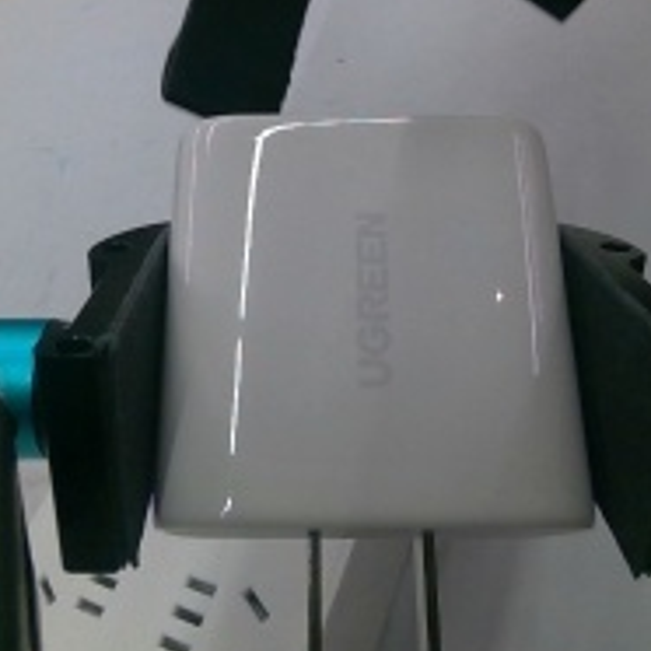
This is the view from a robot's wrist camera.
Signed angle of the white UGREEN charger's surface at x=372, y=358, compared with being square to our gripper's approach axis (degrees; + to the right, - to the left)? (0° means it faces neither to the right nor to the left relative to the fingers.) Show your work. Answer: Normal (right, down, forward): (0.01, -0.24, -0.97)
Fingers: (-0.04, -0.36, 0.93)
Result: -2
